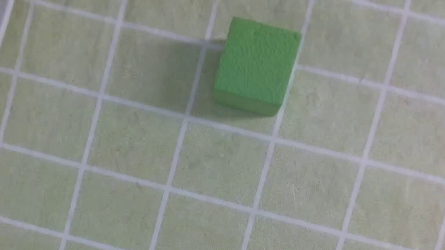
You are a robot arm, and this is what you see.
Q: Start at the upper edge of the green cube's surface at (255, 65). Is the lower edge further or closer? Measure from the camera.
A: Closer
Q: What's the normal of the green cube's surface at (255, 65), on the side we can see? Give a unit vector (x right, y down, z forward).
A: (0.01, -0.17, -0.98)
